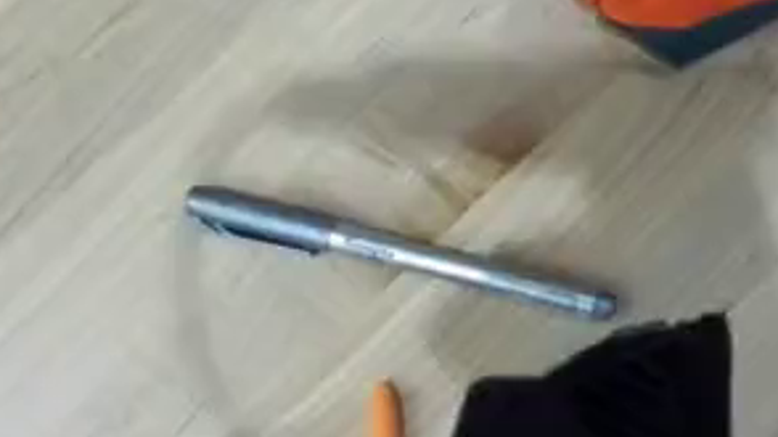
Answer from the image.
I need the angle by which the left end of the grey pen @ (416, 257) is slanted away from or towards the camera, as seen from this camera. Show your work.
Ends: left (186, 198); right (617, 308)
Axis, right to left (right, down, forward): [-0.96, -0.26, 0.12]
Result: 5° away from the camera
